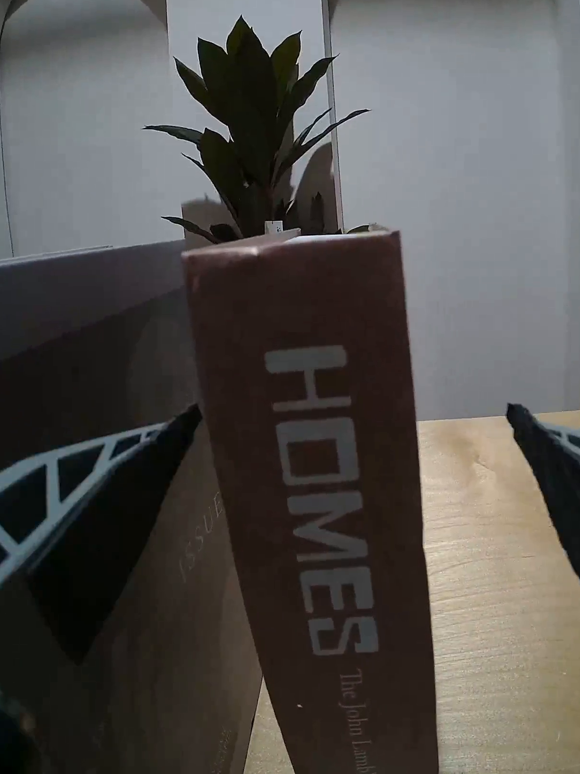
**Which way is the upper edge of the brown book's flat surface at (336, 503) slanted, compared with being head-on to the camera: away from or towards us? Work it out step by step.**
Normal (right, down, forward): x=-0.15, y=0.36, z=-0.92
Result: Towards us.

